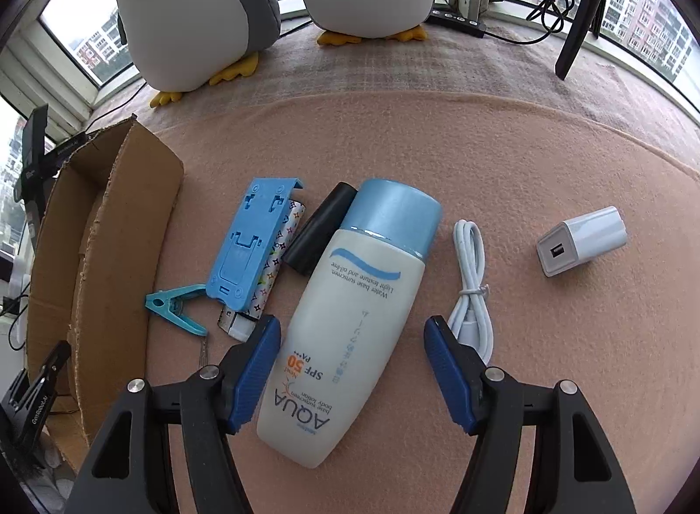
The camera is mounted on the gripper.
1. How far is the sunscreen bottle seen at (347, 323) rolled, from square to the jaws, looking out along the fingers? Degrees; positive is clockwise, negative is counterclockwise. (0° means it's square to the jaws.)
27
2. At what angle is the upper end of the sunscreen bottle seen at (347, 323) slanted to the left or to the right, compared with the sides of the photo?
25 degrees right
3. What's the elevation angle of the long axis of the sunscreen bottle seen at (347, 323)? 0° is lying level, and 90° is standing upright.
2 degrees
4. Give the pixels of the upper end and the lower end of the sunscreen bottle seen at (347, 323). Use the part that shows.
(408, 185) and (281, 456)
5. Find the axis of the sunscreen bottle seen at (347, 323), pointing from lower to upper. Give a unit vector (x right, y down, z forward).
[0.42, -0.90, 0.14]
